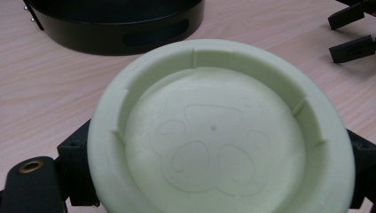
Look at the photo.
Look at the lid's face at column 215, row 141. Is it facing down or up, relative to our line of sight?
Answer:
Up
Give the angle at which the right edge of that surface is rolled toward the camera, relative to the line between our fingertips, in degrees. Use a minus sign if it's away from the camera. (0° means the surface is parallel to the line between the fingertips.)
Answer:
-1
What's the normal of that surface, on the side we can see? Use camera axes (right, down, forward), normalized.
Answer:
[0.02, -0.53, -0.85]
